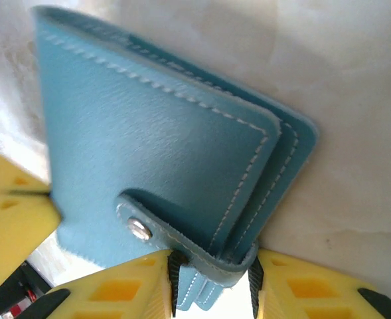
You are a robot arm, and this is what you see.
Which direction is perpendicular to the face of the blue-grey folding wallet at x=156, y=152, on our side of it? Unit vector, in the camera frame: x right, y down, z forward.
[-0.40, 0.46, -0.79]
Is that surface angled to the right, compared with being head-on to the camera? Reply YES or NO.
NO
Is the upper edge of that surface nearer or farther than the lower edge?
nearer
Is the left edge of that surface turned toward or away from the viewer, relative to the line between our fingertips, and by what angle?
away by 21°
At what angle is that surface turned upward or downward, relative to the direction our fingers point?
down by 4°
